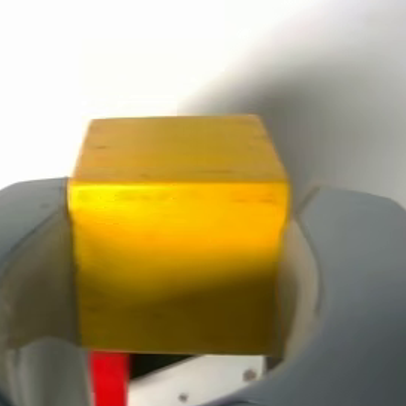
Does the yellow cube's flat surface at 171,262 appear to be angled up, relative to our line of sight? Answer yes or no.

No

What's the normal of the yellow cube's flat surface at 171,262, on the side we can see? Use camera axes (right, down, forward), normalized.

[0.04, 0.39, -0.92]

